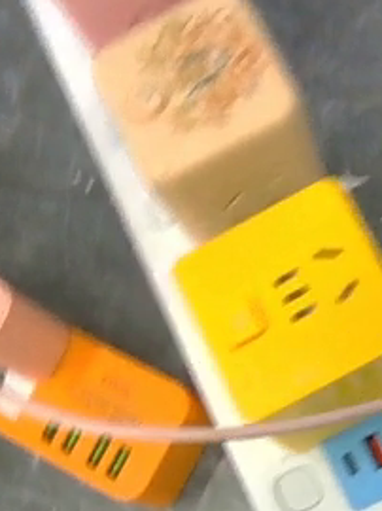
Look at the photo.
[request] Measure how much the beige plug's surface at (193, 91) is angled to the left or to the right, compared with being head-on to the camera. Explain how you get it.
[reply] Normal (right, down, forward): x=-0.31, y=-0.37, z=-0.87
Result: left by 21°
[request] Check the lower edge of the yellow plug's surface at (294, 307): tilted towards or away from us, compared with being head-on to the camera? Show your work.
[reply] Normal (right, down, forward): x=-0.34, y=-0.38, z=-0.86
Result: towards
